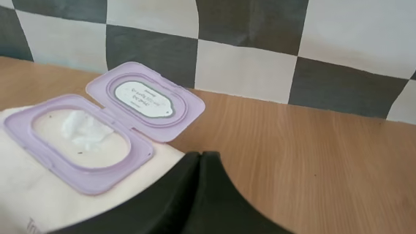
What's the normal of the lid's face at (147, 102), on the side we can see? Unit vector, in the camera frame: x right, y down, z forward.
[0.12, -0.63, -0.77]
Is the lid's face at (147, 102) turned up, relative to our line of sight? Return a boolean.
true
